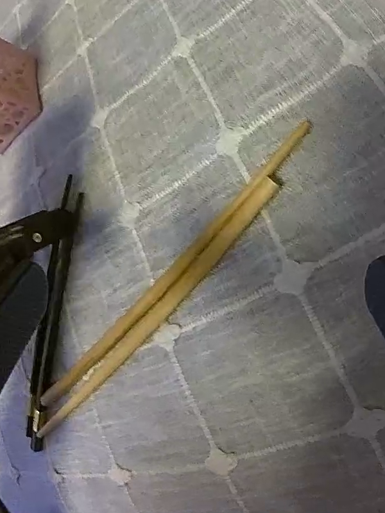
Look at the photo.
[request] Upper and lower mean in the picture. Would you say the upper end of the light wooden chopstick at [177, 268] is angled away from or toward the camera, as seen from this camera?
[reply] Toward.
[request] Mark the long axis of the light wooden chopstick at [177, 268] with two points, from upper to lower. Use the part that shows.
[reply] [308, 121] and [41, 406]
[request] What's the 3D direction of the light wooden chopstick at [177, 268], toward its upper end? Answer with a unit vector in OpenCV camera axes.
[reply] x=0.63, y=-0.68, z=-0.38
